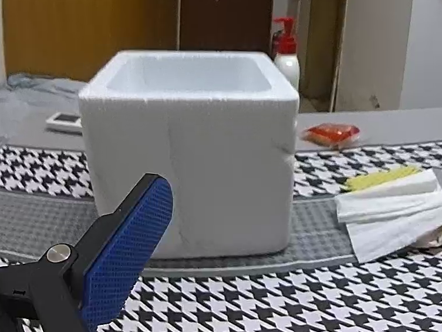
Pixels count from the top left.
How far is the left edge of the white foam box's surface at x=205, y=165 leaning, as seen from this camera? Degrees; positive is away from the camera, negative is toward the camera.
-2
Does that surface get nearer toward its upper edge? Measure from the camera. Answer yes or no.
Yes.
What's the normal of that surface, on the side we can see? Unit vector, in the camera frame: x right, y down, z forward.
x=0.08, y=0.48, z=-0.87
